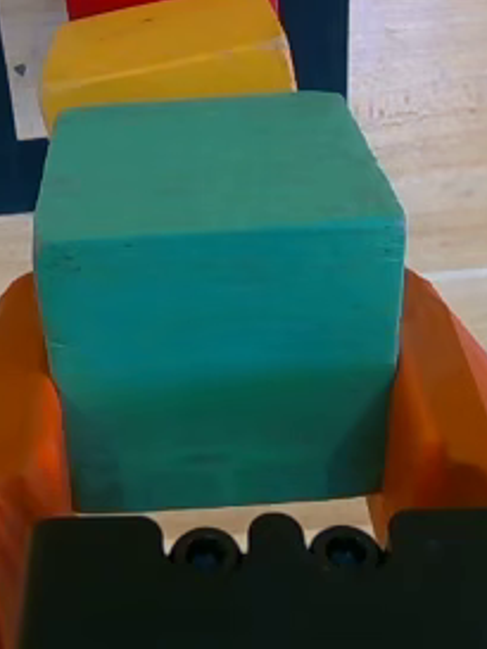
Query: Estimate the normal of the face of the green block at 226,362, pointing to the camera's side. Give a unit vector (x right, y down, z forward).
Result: x=0.07, y=0.62, z=-0.78
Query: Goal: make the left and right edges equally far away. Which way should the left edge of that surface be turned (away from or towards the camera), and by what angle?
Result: Turn it 4 degrees away from the camera.
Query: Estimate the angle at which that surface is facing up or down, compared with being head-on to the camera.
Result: 41 degrees down.
